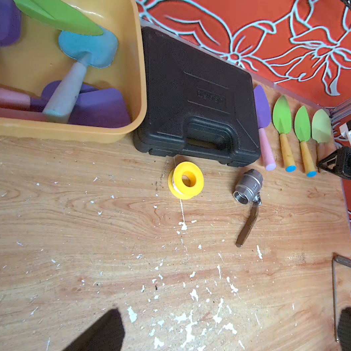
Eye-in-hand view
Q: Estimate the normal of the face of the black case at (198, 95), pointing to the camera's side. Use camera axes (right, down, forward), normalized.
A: [0.36, -0.30, -0.88]
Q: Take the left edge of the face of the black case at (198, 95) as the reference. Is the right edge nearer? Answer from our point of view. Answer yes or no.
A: no
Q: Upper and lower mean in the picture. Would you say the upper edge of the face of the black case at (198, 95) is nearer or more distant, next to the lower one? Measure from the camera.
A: more distant
